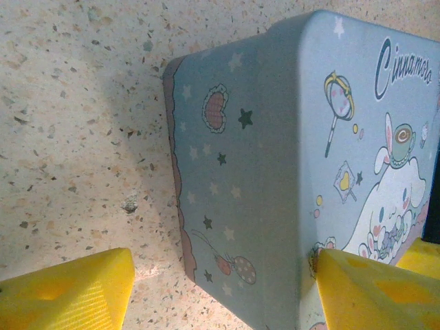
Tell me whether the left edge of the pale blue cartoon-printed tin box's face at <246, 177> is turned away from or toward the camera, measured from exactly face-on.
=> away
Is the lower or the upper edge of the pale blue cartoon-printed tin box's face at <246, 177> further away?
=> lower
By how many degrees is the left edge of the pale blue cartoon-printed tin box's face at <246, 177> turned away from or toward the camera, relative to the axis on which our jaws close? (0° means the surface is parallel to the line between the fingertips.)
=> 49° away
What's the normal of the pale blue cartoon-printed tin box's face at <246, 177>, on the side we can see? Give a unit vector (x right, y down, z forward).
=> x=-0.77, y=0.21, z=-0.60
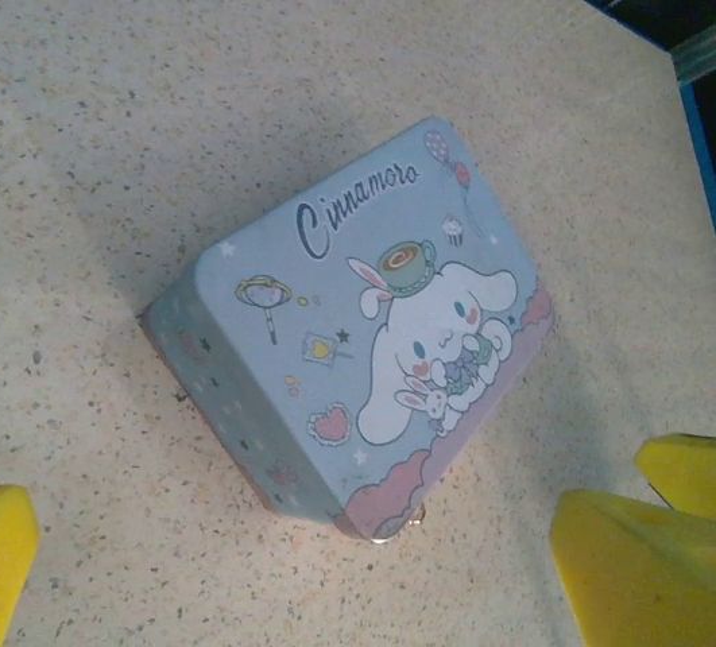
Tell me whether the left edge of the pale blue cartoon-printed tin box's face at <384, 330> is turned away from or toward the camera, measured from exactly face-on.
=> toward
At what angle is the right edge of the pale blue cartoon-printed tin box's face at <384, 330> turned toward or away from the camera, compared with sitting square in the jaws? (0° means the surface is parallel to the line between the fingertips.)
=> 31° away
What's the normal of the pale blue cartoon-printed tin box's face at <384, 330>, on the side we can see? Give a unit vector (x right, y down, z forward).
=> x=0.61, y=-0.20, z=-0.77
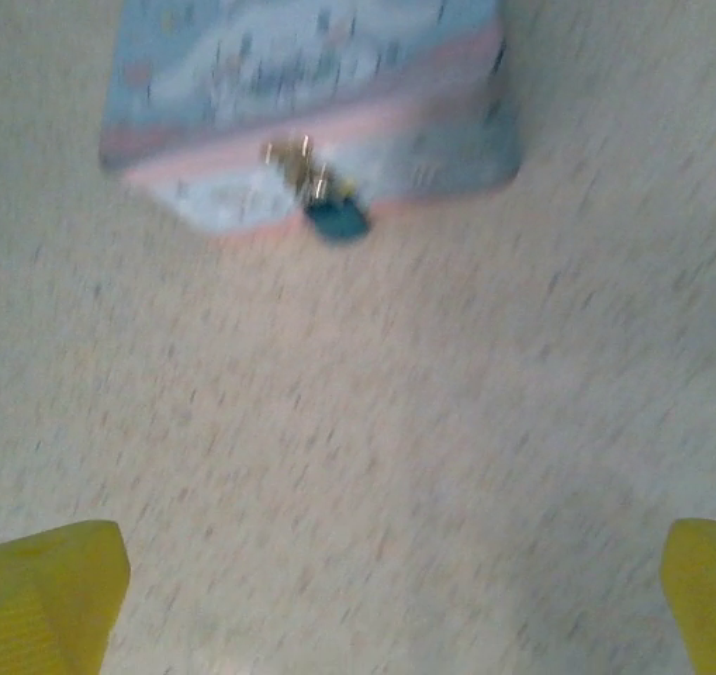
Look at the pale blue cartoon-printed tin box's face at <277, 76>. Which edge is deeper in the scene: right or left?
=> left
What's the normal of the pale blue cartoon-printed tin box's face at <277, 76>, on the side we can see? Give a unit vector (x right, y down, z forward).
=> x=-0.37, y=-0.25, z=-0.89
